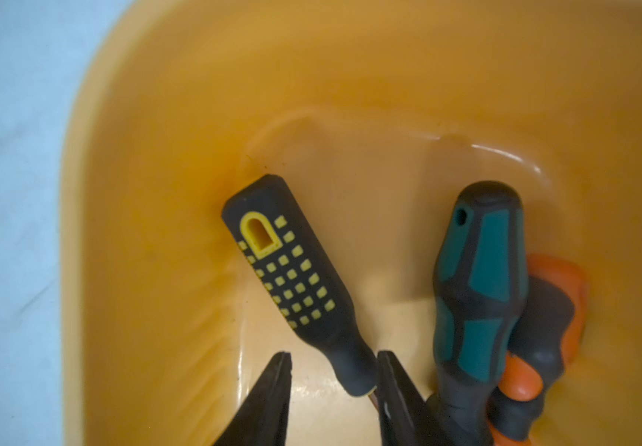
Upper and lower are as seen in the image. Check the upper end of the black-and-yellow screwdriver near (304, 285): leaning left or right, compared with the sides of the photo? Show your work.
Ends: upper (244, 188); lower (370, 393)
Result: left
